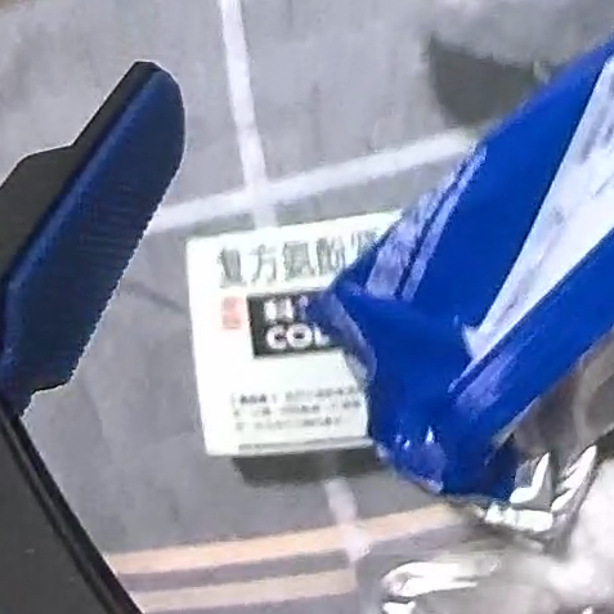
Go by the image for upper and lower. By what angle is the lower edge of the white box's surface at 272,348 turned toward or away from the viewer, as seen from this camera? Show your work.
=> Normal (right, down, forward): [-0.24, -0.15, -0.96]
Result: 6 deg toward
